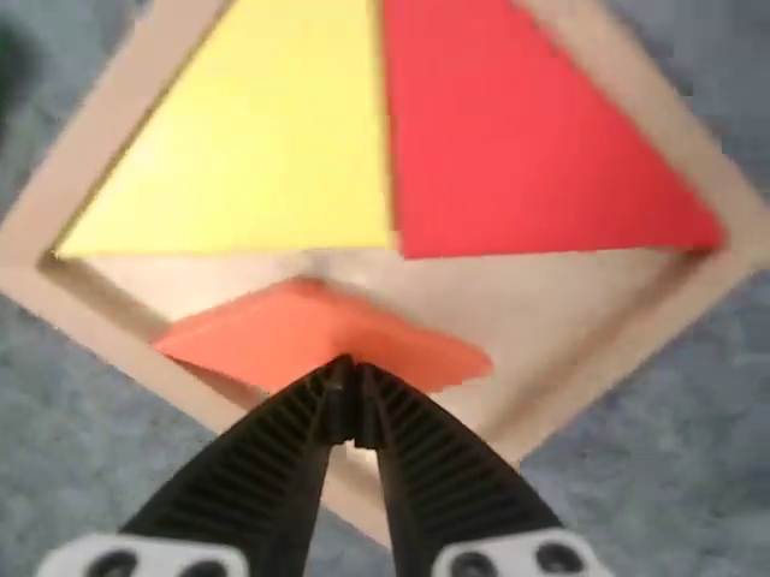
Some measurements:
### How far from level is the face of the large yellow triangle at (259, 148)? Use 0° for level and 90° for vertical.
2 degrees.

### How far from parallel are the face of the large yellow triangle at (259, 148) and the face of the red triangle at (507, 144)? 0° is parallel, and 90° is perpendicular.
3 degrees.

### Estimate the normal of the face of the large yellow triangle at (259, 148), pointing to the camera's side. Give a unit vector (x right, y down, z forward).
x=-0.03, y=0.37, z=-0.93

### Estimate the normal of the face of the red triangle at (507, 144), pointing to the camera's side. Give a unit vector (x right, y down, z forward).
x=0.02, y=0.37, z=-0.93

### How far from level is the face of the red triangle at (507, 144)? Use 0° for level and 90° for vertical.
1 degree.

